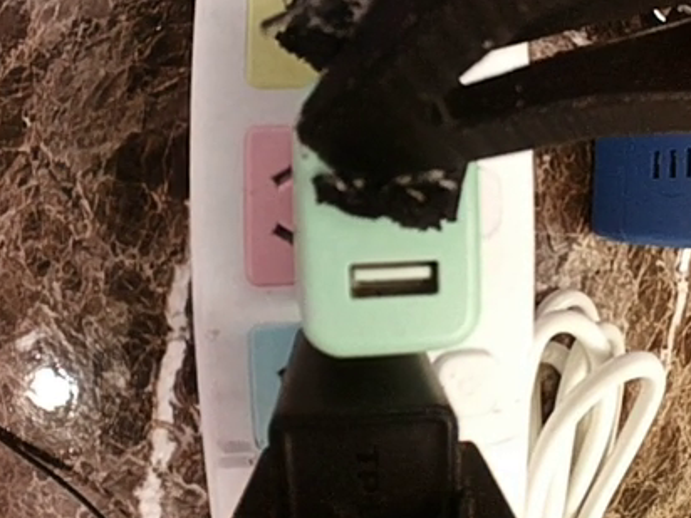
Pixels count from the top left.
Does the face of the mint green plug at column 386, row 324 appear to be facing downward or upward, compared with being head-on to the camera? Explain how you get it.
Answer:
Normal (right, down, forward): [0.04, 0.20, -0.98]
Result: Down.
